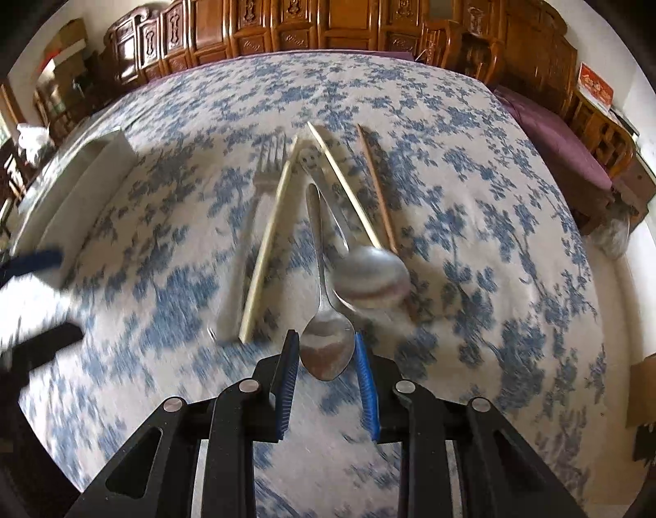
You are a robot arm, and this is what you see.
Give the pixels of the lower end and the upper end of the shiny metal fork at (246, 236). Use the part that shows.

(223, 343) and (280, 133)

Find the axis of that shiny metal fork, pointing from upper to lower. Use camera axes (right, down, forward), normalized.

(-0.05, 0.86, -0.51)

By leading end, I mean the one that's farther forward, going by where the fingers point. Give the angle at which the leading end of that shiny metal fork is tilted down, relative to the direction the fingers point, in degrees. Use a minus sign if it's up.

-49

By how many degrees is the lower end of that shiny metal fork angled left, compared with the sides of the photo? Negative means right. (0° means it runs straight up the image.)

15

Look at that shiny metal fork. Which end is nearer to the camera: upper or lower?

the lower end

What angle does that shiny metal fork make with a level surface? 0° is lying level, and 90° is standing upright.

0 deg

